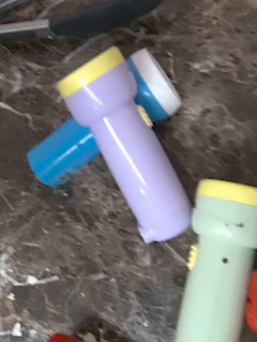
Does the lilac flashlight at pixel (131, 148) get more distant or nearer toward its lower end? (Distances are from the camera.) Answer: More distant.
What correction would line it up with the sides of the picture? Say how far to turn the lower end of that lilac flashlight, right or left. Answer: Turn it left by 29°.
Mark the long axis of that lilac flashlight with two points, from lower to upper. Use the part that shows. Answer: (178, 234) and (85, 63)
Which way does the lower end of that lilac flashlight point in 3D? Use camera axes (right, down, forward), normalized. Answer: (0.49, 0.84, 0.24)
